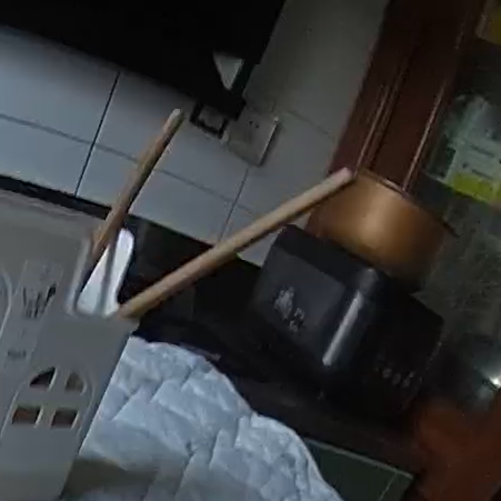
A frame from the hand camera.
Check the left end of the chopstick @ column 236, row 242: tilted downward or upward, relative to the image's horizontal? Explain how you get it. Ends: left column 120, row 319; right column 354, row 173
Result: Down.
